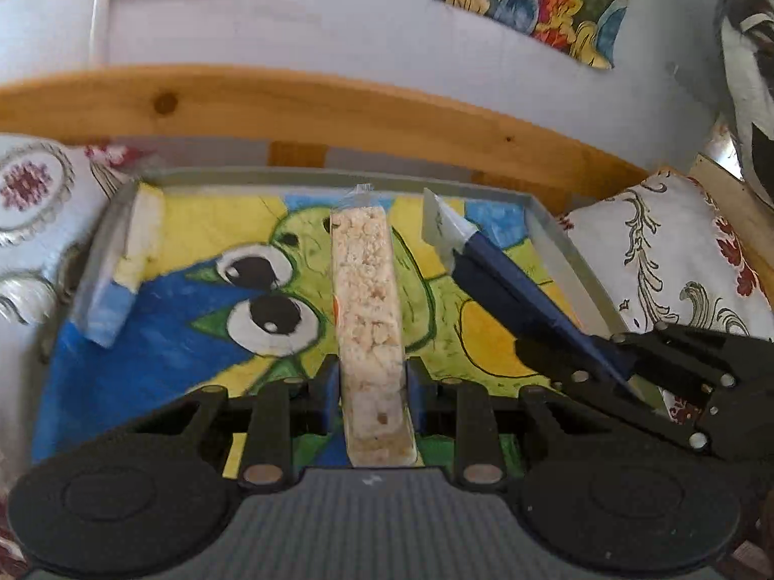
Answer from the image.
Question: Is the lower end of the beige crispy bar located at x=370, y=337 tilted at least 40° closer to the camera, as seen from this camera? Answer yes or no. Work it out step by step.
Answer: Ends: lower x=382, y=467; upper x=359, y=207
Axis, upper to lower (right, down, forward): x=0.10, y=0.87, z=-0.49
Result: no

